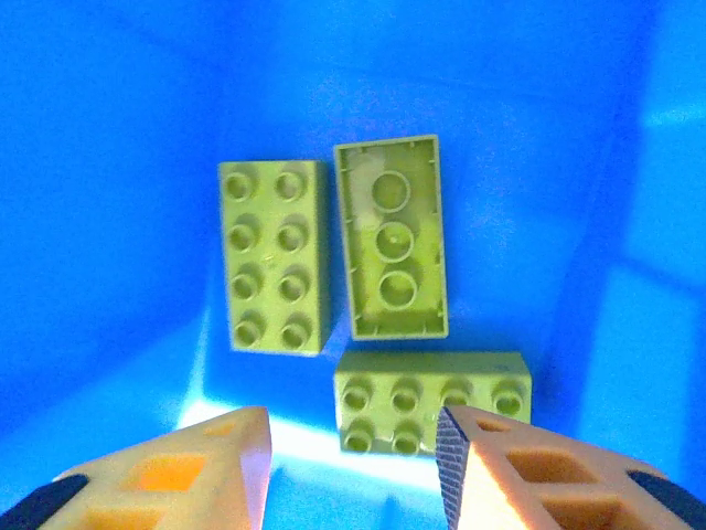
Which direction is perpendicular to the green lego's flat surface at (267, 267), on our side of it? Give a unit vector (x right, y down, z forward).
[-0.16, 0.21, -0.97]

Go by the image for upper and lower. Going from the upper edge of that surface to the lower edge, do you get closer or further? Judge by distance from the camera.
Further

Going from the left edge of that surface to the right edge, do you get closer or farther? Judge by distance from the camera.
Closer

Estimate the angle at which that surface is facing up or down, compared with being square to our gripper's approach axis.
14 deg up

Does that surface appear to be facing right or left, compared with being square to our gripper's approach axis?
Left

